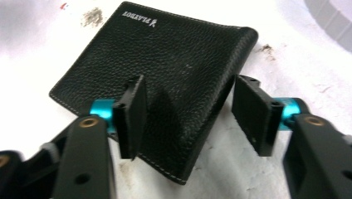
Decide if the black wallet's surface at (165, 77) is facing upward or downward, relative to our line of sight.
up
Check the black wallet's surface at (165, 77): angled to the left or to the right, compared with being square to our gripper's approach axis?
left
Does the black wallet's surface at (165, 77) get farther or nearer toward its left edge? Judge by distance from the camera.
farther
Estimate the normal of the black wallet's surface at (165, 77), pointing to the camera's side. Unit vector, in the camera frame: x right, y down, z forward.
[-0.25, -0.39, -0.89]
